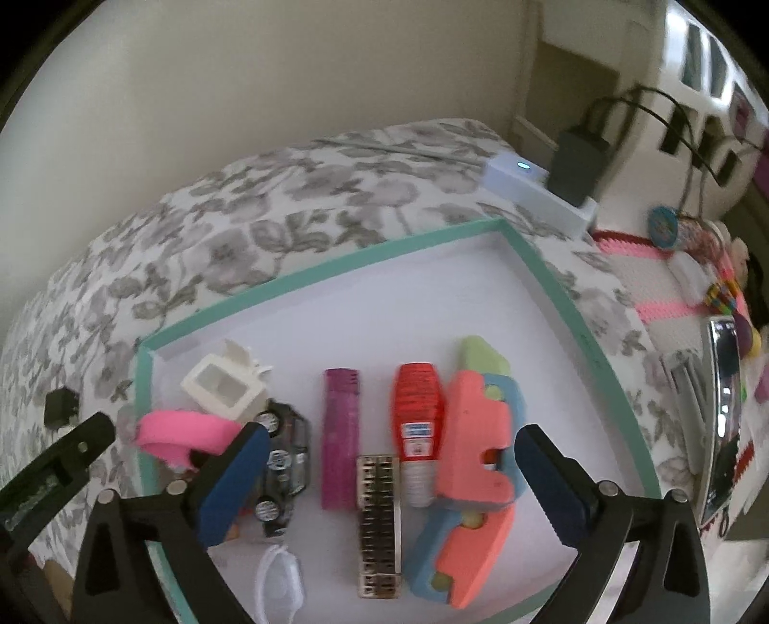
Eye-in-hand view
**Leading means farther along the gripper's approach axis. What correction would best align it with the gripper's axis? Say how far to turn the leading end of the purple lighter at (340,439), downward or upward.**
turn it down by 48 degrees

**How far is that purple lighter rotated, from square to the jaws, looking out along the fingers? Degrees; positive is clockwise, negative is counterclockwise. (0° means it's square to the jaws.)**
0

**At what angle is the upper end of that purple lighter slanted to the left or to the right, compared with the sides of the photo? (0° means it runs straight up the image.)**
right by 2 degrees

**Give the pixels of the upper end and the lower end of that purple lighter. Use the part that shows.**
(344,368) and (338,511)

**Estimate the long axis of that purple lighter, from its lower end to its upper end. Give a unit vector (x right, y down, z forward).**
(0.01, -0.85, 0.53)

